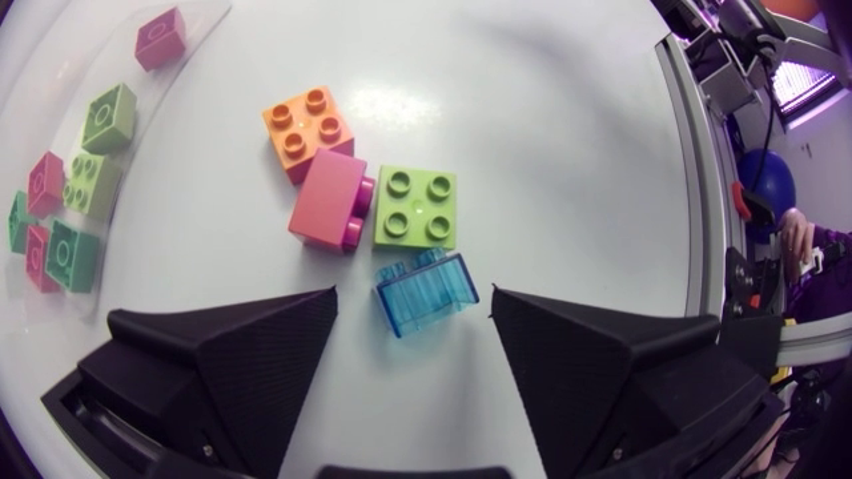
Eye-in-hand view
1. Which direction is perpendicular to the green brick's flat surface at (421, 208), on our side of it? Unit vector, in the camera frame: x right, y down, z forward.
(0.20, -0.12, -0.97)
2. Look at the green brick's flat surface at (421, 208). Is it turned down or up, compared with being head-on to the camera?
Up
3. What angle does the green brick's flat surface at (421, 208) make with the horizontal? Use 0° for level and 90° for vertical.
3°
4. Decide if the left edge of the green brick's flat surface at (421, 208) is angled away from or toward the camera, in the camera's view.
Toward the camera
